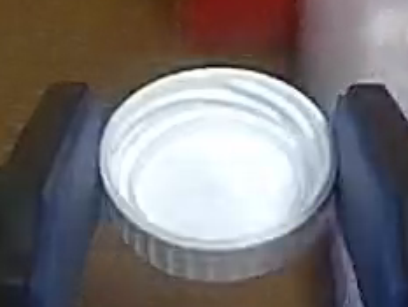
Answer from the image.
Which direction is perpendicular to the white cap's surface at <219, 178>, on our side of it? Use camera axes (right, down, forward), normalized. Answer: [0.03, -0.41, -0.91]
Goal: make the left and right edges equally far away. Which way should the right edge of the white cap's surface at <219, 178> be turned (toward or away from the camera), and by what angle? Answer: Turn it toward the camera by 3 degrees
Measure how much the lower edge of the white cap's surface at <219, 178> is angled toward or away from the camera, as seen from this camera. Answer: Toward by 23 degrees
